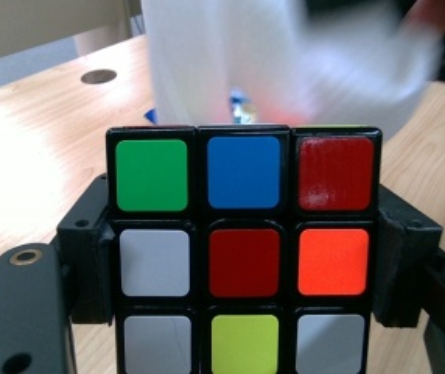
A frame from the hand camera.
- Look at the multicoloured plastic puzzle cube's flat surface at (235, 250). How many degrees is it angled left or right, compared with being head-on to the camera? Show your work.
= Normal (right, down, forward): (0.04, 0.07, -1.00)
Result: right by 5°
